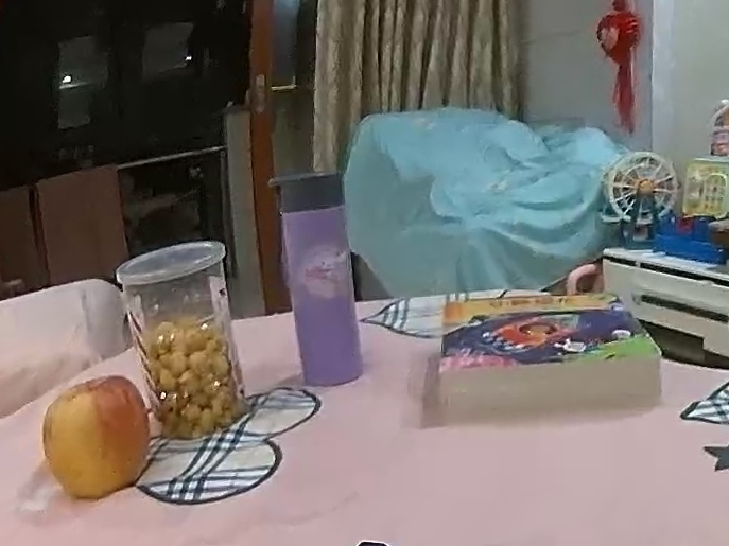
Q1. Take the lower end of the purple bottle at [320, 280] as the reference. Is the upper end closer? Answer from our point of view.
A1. yes

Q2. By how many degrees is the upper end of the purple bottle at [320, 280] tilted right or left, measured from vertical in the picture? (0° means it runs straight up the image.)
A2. left by 7 degrees

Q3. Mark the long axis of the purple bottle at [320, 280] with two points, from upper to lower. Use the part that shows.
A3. [310, 174] and [336, 386]

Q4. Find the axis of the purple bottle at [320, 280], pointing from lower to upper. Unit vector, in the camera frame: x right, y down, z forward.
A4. (-0.13, -0.98, -0.14)

